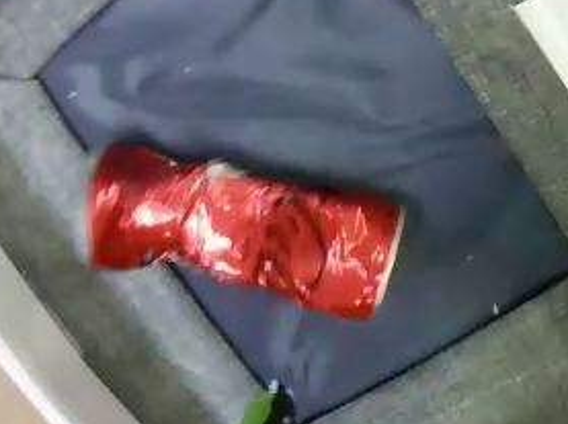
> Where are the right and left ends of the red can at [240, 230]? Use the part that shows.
[394, 265] and [86, 194]
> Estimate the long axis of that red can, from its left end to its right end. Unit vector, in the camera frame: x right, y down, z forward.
[0.97, 0.22, -0.12]
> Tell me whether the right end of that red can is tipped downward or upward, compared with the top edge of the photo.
down
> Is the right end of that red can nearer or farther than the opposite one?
nearer
